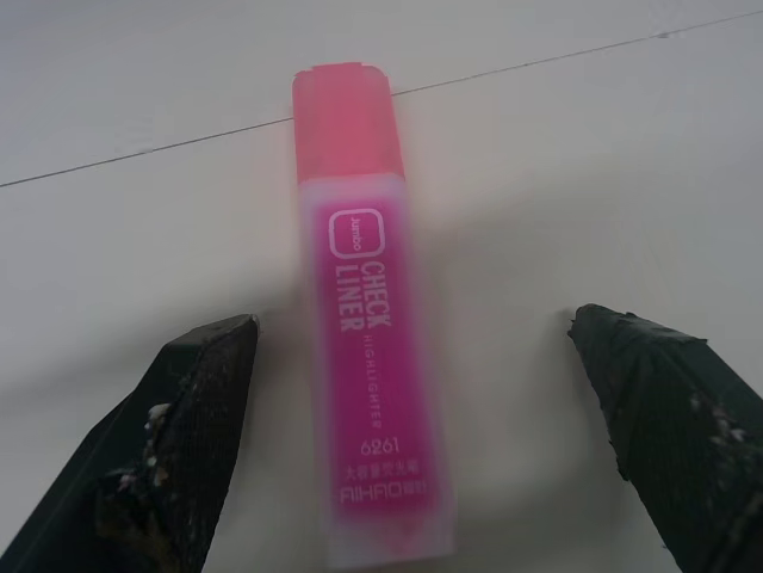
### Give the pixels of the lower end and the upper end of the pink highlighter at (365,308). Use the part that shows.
(391,562) and (340,63)

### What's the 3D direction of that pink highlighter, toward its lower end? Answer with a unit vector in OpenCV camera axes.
(0.11, 0.92, -0.38)

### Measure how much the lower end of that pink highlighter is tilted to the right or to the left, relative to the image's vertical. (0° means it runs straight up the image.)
to the right by 6 degrees

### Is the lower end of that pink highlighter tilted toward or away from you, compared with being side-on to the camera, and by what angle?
toward me by 26 degrees

